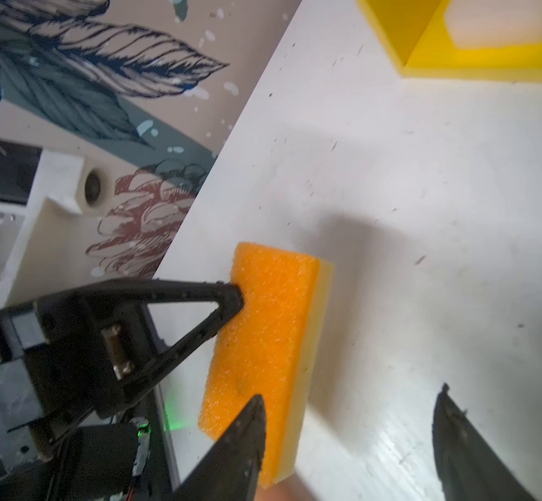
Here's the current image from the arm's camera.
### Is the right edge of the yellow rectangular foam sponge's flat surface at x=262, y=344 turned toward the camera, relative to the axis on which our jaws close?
Yep

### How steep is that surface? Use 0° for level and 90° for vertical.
13°

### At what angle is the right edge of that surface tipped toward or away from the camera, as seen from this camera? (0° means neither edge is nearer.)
47° toward

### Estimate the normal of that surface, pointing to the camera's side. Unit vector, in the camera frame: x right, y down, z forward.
(-0.72, -0.15, -0.68)

